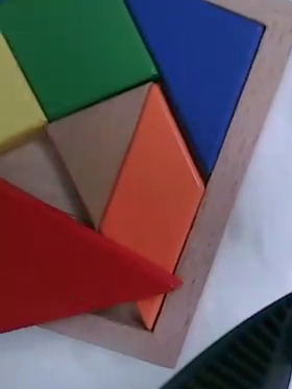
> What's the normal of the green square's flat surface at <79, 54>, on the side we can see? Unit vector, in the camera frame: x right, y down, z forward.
(-0.29, -0.04, -0.96)
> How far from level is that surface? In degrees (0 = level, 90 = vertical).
0 degrees.
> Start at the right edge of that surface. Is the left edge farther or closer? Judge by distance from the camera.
Farther.
